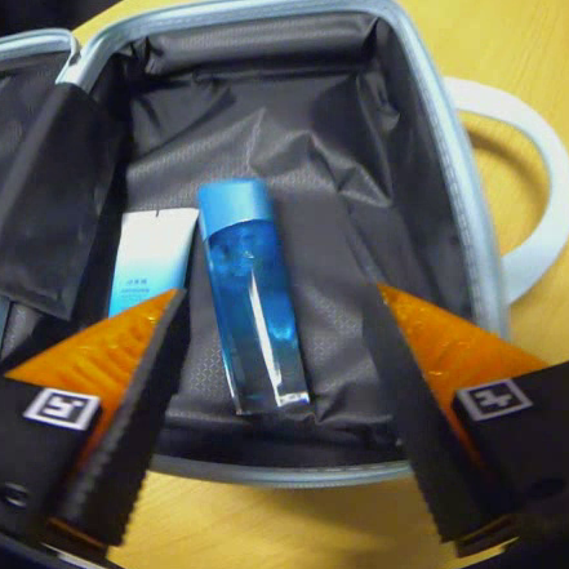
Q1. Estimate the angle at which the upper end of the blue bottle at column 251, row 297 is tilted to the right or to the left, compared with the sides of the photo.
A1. 11° to the left

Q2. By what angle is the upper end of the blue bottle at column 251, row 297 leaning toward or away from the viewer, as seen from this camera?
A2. 6° away from the viewer

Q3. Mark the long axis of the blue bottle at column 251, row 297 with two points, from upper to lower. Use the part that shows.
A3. column 230, row 180 and column 276, row 412

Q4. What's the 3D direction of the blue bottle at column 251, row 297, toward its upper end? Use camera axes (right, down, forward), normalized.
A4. x=-0.19, y=-0.98, z=0.11

